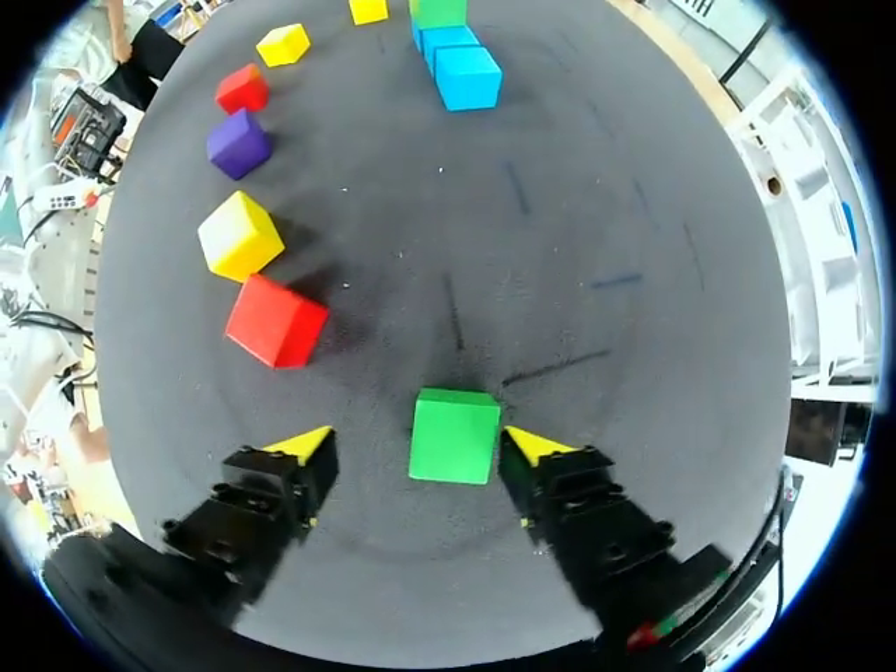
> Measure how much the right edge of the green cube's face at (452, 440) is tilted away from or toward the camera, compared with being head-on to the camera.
3 degrees away
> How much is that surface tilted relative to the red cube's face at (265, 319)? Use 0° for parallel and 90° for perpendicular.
0 degrees
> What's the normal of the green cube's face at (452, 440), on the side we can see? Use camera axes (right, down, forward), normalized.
(0.03, -0.03, -1.00)
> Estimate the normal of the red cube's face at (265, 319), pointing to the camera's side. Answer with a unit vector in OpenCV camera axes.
(0.03, -0.03, -1.00)
